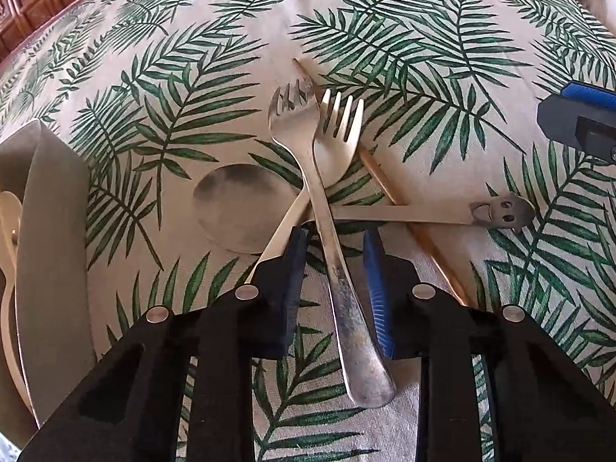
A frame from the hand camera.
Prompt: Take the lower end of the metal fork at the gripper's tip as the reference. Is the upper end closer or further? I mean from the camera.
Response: further

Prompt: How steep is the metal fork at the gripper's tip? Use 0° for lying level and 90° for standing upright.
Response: 6°

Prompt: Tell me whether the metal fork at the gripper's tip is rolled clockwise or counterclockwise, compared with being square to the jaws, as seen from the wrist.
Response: counterclockwise

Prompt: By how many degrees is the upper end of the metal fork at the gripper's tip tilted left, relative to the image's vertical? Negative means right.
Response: 16

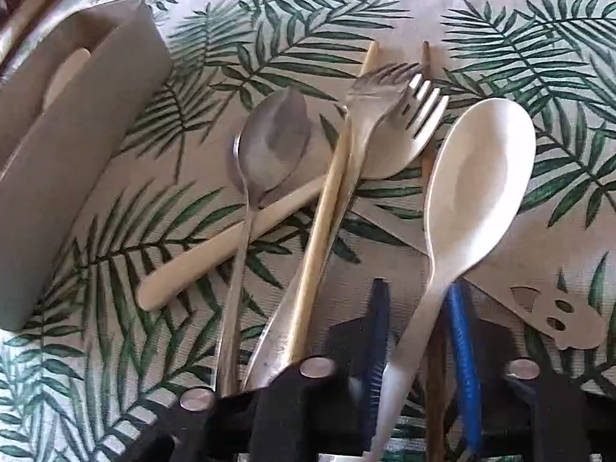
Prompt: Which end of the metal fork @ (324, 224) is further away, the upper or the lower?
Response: the upper end

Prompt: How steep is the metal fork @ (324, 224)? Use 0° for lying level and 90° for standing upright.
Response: 6°

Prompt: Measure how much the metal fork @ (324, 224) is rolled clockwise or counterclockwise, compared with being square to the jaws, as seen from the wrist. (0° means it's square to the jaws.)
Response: 18° clockwise

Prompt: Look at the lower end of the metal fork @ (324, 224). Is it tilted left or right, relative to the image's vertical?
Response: left

